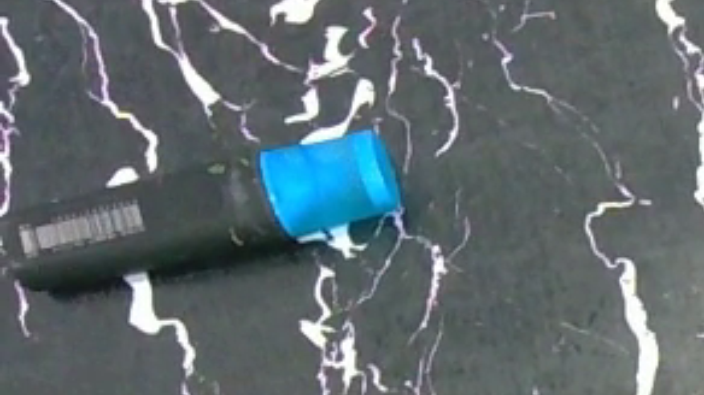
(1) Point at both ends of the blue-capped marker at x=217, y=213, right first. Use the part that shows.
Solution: x=395, y=169 and x=6, y=262
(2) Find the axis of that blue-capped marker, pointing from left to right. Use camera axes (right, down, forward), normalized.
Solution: x=0.90, y=-0.32, z=-0.29
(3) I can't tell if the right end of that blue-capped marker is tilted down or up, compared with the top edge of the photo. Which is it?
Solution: up
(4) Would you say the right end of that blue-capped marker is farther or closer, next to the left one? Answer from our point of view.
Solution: closer
